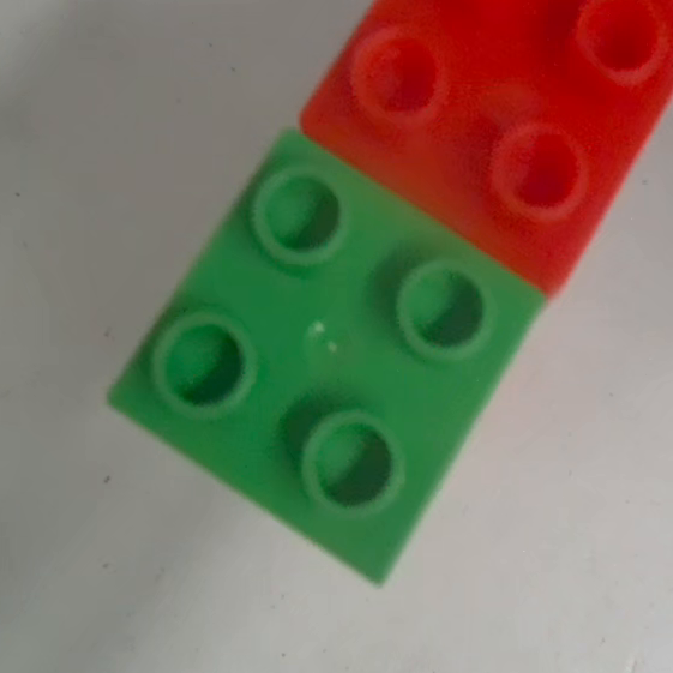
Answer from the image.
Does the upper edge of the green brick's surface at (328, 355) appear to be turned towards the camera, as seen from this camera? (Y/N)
N
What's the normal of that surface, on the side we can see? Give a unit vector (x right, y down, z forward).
(-0.11, -0.19, -0.98)
